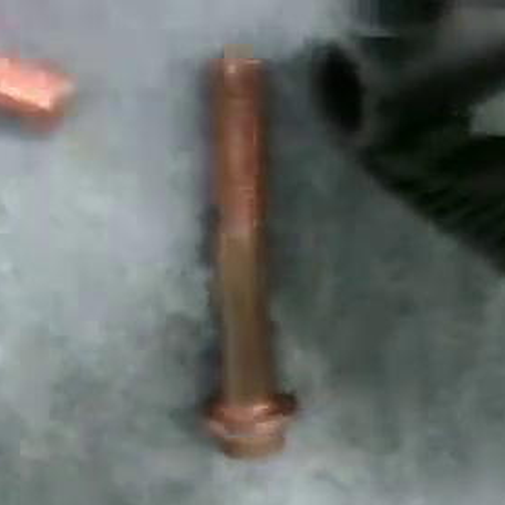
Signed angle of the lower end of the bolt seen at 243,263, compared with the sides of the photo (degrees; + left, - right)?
-2

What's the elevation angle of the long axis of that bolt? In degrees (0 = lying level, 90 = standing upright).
2°

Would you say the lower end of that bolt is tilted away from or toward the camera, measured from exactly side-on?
Away

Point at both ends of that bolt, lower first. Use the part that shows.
251,457 and 234,46

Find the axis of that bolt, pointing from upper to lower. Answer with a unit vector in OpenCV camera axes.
[0.03, 0.97, 0.25]

